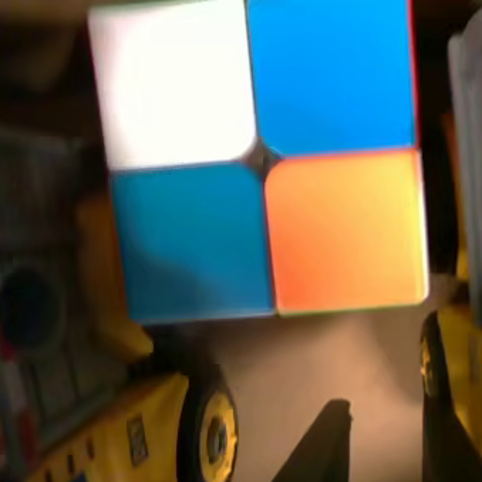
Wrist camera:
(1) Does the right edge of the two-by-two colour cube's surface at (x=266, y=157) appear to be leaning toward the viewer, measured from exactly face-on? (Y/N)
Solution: Y
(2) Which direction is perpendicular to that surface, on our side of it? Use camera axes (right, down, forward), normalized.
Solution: x=-0.28, y=0.09, z=-0.96
